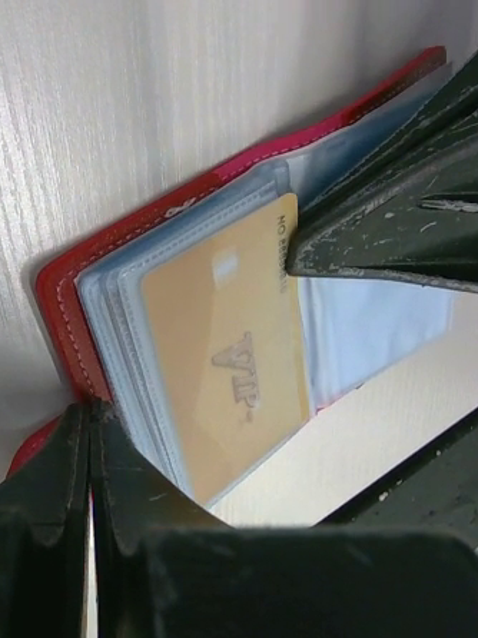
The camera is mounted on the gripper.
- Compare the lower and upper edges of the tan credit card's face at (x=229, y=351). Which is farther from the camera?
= The lower edge.
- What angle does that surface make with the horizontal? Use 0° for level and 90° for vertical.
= 1°.
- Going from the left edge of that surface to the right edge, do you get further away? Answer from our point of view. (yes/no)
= Yes.
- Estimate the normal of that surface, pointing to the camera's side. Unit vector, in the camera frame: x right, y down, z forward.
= x=0.71, y=0.30, z=-0.64
